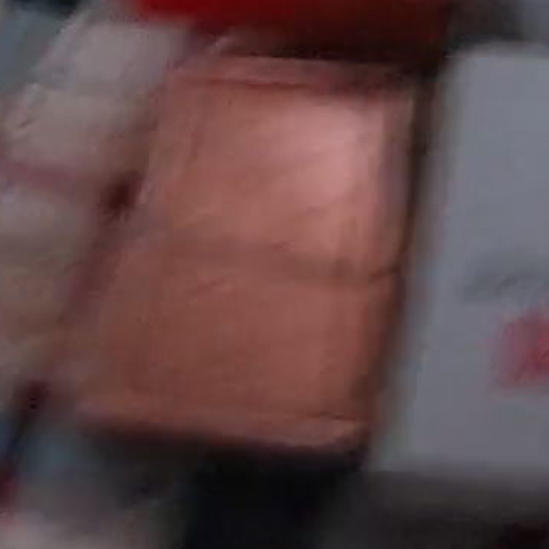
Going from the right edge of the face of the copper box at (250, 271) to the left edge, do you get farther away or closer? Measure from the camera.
farther away
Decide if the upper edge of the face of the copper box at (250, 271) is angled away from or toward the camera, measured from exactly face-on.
away
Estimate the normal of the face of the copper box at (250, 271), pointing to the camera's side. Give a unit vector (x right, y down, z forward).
[-0.14, -0.45, -0.88]
